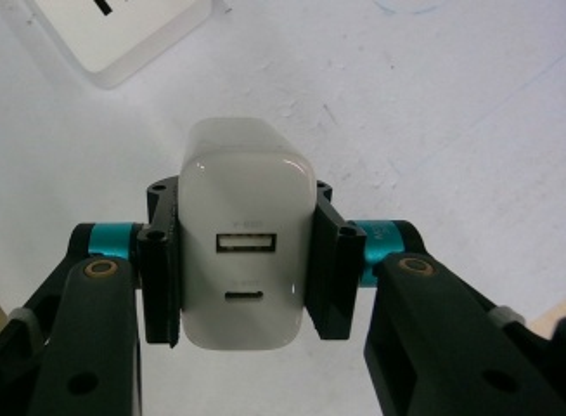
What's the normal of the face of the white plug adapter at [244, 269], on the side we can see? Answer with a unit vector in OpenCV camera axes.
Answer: [0.21, 0.29, -0.93]
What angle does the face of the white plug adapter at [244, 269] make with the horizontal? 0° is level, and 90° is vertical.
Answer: 17°
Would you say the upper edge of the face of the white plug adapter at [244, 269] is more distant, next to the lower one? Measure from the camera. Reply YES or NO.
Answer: NO
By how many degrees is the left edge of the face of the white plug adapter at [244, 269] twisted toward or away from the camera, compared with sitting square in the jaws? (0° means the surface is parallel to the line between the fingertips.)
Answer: 0°
